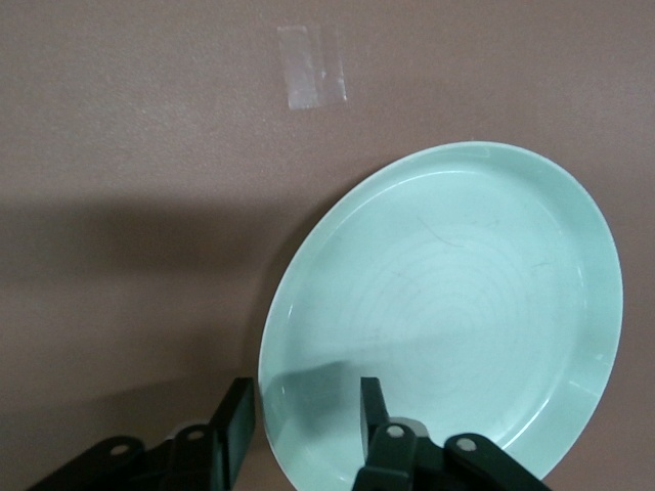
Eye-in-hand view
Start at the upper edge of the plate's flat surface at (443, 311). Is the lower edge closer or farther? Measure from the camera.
Farther
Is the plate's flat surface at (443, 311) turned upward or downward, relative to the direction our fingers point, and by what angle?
7° down
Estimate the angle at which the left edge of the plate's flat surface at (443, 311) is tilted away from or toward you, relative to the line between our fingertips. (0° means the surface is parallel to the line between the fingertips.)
16° toward
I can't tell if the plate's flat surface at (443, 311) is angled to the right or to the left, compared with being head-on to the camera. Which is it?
Right
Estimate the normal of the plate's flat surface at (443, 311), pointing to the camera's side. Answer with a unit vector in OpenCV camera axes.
[0.27, 0.19, -0.94]
